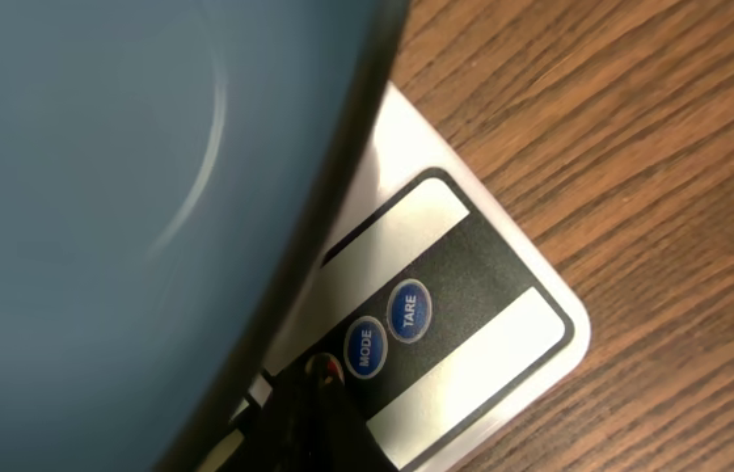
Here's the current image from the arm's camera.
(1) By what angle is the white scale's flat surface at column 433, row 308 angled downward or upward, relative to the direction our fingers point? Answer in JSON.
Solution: {"direction": "up", "degrees": 25}
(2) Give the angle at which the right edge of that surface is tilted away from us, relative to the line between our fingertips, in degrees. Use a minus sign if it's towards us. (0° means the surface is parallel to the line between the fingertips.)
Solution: -3
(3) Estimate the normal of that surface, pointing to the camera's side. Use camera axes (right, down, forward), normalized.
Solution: x=0.06, y=0.02, z=-1.00
